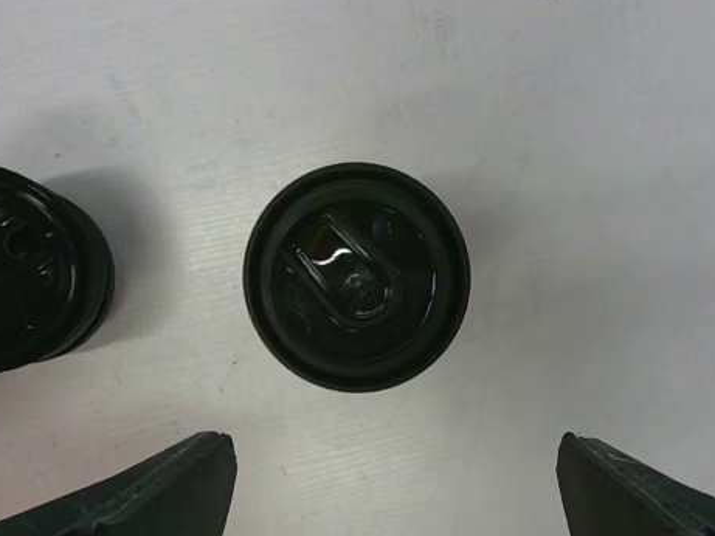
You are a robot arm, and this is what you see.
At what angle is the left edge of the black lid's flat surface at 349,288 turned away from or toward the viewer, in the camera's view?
2 deg away.
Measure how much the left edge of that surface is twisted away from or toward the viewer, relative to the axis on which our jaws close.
2 deg toward.
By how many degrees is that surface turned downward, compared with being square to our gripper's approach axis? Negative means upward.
-40
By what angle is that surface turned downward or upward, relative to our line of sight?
5 deg down.
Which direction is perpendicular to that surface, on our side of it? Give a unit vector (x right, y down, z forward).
(-0.03, 0.06, -1.00)
